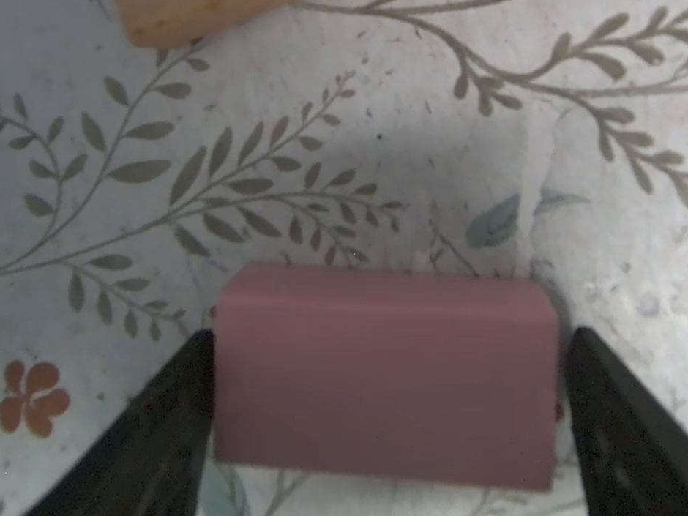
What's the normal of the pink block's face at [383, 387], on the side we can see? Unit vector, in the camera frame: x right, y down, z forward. (-0.15, 0.35, -0.93)
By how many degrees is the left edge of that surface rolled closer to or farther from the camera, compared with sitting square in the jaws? farther from the camera by 5 deg
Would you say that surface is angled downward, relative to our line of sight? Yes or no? yes
